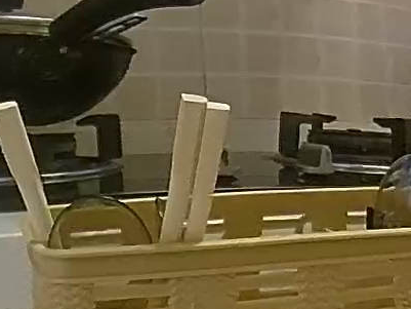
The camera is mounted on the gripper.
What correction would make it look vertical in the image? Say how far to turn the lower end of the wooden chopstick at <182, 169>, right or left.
Turn it right by 9 degrees.
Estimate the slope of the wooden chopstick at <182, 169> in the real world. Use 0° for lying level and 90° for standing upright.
70 degrees.
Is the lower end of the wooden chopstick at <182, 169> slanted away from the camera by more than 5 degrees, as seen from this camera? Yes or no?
Yes.
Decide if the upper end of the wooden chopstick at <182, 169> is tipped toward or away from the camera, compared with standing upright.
Toward.
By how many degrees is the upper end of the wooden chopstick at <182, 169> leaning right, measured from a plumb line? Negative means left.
9
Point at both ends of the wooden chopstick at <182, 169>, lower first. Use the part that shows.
<170, 244> and <193, 95>
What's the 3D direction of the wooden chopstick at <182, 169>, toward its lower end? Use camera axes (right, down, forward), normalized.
(-0.16, 0.89, 0.42)
